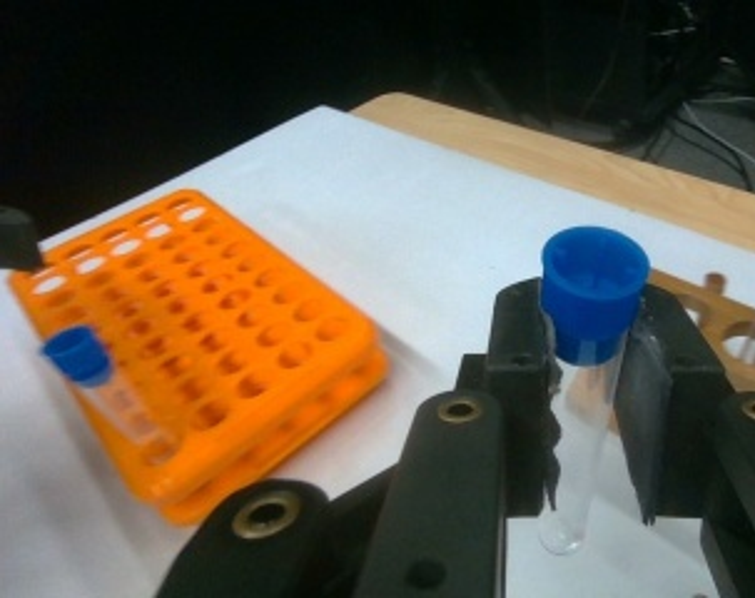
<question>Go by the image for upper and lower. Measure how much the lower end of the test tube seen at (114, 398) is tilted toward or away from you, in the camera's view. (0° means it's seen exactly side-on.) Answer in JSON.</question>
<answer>{"direction": "away", "degrees": 41}</answer>
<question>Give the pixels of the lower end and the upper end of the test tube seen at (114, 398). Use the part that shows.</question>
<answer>(168, 459) and (57, 334)</answer>
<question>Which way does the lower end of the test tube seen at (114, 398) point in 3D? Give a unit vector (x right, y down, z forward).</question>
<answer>x=0.19, y=0.73, z=0.66</answer>
